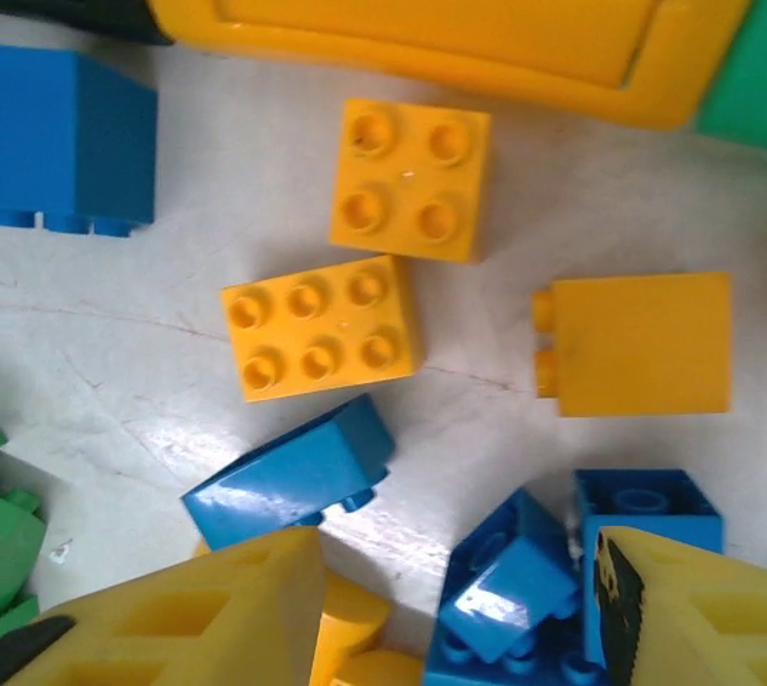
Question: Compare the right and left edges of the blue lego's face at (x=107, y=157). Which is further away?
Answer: the right edge

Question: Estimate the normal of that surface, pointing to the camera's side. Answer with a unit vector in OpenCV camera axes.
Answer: (0.97, 0.13, -0.21)

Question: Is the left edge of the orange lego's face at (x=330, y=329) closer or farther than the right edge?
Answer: farther

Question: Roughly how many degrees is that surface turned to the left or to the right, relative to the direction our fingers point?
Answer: 6 deg to the left

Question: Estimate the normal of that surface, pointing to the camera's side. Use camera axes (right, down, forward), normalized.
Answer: (-0.22, 0.13, -0.97)

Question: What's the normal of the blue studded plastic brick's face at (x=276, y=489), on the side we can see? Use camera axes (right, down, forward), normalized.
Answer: (-0.23, 0.13, -0.96)

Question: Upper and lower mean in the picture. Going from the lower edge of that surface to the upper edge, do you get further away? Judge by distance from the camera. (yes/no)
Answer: no

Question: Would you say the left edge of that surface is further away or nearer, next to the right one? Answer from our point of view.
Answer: further away

